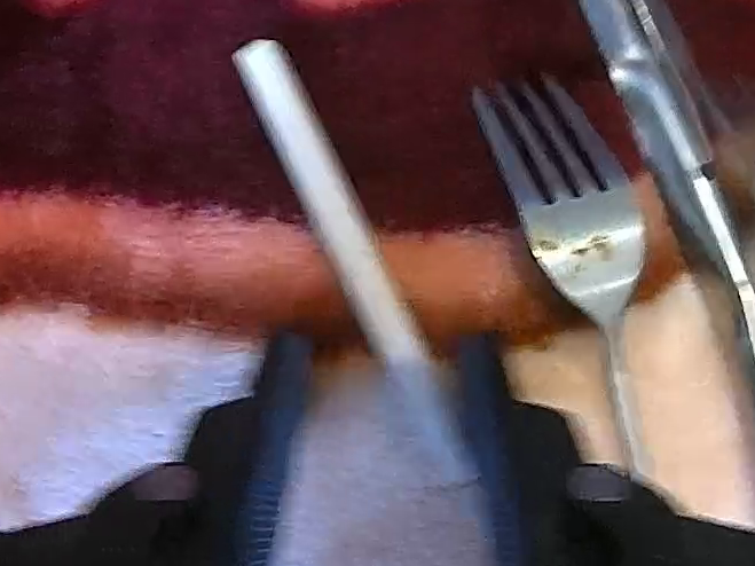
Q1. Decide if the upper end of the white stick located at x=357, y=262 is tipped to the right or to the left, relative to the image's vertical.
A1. to the left

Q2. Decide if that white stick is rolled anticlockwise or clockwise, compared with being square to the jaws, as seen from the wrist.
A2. anticlockwise

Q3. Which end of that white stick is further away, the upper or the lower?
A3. the upper end

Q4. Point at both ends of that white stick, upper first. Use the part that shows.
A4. x=252, y=41 and x=466, y=480

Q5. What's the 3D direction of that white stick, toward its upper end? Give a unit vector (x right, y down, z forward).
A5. x=-0.44, y=-0.89, z=0.15

